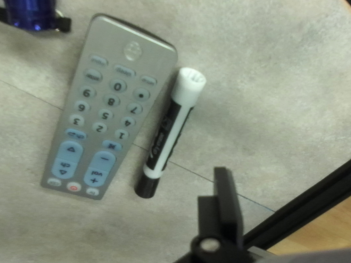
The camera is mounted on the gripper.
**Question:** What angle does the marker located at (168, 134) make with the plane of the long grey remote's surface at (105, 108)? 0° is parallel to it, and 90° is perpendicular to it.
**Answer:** 2°.

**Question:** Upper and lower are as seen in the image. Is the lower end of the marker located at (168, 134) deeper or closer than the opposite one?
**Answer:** Deeper.

